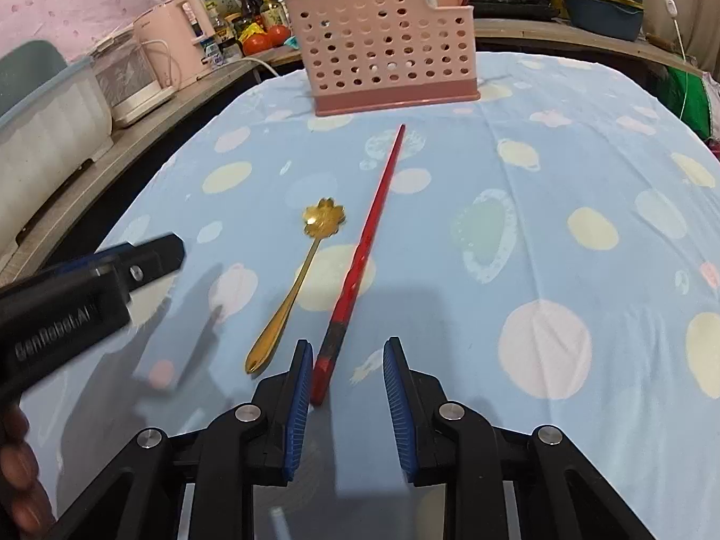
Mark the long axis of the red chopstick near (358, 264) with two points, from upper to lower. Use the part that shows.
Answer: (403, 125) and (311, 404)
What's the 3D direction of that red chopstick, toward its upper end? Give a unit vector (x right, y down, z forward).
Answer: (0.25, -0.76, 0.60)
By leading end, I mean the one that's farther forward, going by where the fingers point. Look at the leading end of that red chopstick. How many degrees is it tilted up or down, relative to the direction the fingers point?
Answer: up by 37°
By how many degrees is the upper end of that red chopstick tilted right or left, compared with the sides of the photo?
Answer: right by 18°
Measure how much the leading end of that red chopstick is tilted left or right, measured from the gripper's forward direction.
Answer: right by 19°
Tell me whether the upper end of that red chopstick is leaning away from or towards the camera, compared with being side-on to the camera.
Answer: away
